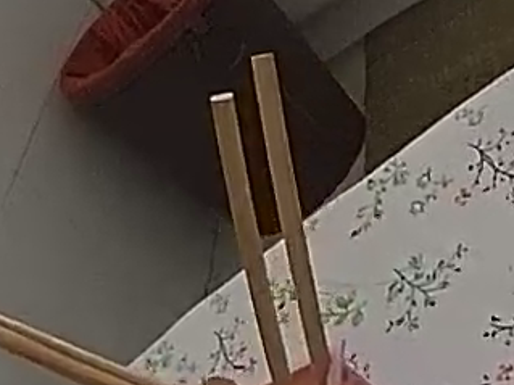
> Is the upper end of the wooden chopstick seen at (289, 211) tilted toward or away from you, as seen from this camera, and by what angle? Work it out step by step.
Ends: upper (262, 53); lower (321, 368)
Axis, lower to upper (right, down, forward): [-0.19, -0.96, -0.19]
Result: Toward me by 12°
